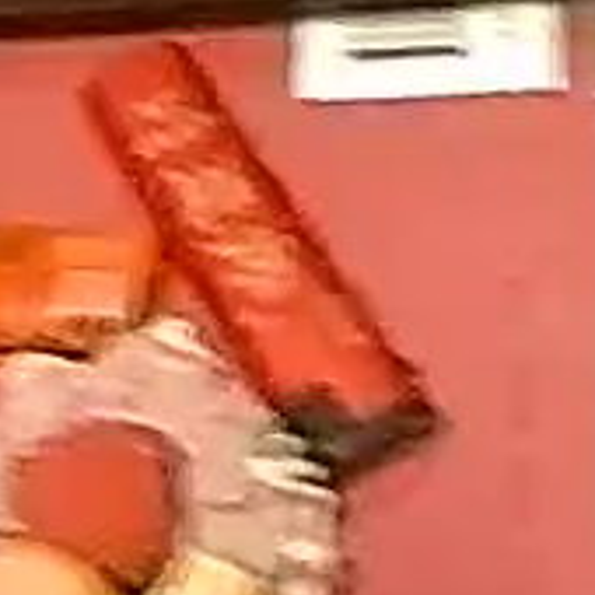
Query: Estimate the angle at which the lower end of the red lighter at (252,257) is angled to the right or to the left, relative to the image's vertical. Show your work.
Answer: Ends: lower (384,460); upper (124,50)
Result: 32 degrees right
